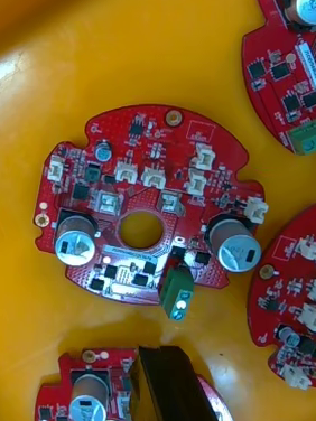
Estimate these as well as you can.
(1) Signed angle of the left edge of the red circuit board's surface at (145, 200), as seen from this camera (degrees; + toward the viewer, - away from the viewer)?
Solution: 7
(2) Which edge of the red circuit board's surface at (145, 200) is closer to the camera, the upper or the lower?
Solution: upper
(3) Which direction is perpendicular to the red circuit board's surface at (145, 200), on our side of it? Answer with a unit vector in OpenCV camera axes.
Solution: (0.14, 0.43, -0.89)
